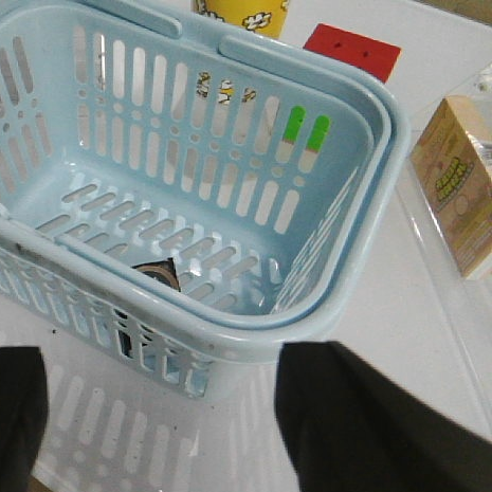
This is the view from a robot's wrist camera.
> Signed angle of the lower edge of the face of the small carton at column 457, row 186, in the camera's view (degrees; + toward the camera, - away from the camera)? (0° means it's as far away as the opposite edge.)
3
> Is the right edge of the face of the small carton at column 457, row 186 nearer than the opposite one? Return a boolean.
True
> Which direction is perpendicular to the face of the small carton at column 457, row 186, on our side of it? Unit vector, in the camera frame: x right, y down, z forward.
x=-0.97, y=0.00, z=-0.24
